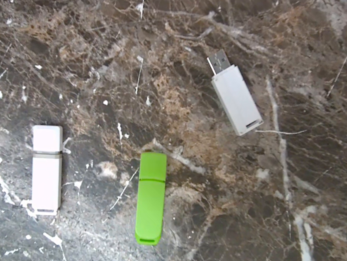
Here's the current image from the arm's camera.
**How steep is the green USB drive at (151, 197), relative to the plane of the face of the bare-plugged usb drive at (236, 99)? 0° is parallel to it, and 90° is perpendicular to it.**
0°

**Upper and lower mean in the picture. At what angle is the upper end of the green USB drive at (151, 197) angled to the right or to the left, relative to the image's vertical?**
5° right

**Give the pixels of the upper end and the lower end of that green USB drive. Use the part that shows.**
(155, 152) and (147, 245)

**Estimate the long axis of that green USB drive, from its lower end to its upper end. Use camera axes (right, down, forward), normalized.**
[0.10, -1.00, 0.01]

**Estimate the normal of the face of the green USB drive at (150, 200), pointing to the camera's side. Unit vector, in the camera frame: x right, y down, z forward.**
[0.09, 0.00, -1.00]

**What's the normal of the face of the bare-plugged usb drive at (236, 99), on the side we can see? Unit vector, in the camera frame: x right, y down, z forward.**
[0.06, 0.00, -1.00]

